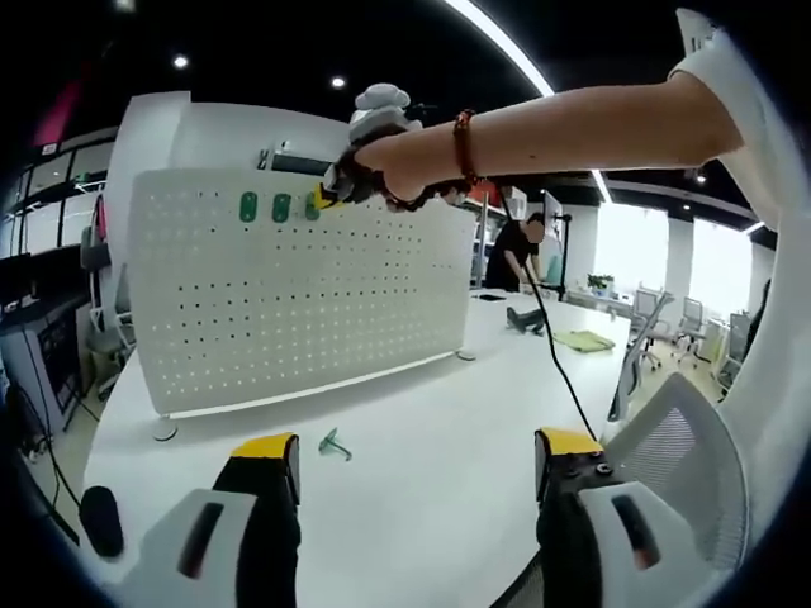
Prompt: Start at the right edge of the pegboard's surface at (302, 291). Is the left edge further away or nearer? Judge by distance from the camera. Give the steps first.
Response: Normal (right, down, forward): (0.64, 0.21, -0.74)
Result: Nearer

